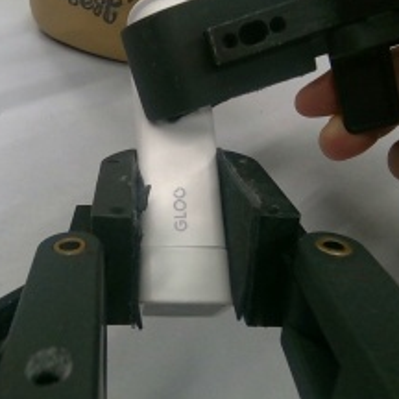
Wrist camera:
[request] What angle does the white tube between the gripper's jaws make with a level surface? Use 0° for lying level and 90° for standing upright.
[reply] 20 deg.
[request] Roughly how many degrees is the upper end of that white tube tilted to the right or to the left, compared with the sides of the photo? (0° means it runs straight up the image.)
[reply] 2 deg to the left.
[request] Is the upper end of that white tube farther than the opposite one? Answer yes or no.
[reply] Yes.
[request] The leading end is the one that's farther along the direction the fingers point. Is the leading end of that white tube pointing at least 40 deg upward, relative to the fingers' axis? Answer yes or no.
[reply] Yes.
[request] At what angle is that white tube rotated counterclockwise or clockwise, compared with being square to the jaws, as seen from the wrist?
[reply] 0 deg.
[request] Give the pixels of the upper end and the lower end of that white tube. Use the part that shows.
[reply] (177, 100) and (185, 315)
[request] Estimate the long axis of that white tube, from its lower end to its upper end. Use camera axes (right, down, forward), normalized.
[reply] (-0.05, -0.95, 0.29)
